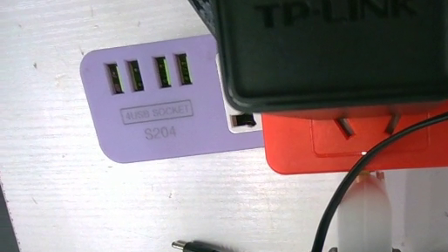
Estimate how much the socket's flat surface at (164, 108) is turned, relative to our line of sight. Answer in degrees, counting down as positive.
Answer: 3
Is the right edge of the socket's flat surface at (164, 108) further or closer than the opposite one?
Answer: Closer.
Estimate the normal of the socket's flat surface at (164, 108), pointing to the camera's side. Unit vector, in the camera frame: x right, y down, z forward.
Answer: x=-0.46, y=0.06, z=-0.89
